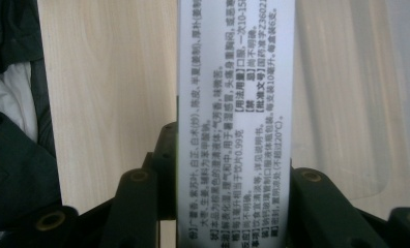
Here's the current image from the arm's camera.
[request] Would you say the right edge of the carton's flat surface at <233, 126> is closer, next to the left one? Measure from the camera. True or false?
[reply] false
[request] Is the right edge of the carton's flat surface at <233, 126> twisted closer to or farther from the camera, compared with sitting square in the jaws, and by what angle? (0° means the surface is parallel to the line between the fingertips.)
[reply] 5° farther
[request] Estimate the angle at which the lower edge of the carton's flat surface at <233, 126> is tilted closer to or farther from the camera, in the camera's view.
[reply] 5° farther
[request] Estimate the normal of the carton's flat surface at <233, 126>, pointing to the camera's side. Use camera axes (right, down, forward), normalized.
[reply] x=0.16, y=0.08, z=-0.98
